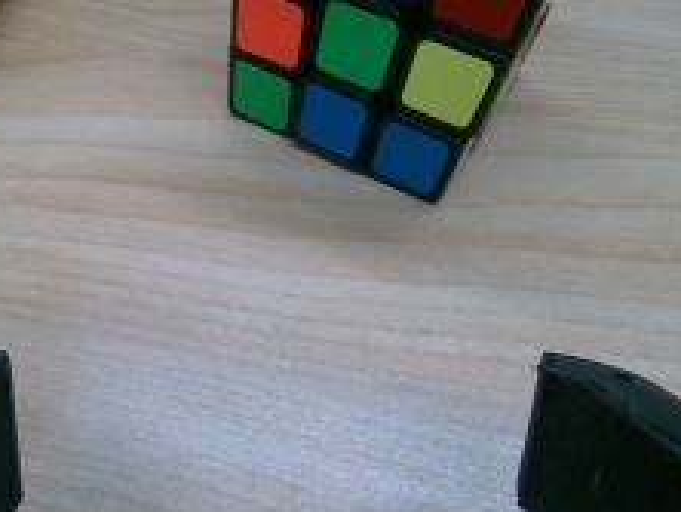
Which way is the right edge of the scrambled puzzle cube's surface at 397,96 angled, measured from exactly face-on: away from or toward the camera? Toward.
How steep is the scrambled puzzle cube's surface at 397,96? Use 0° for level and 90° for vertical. 88 degrees.
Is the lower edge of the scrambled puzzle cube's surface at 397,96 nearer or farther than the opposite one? Farther.
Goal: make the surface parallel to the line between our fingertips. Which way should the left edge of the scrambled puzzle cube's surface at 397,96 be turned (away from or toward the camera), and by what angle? Turn it 30 degrees toward the camera.
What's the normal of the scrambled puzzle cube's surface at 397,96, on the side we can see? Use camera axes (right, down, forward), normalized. [-0.40, 0.65, -0.65]
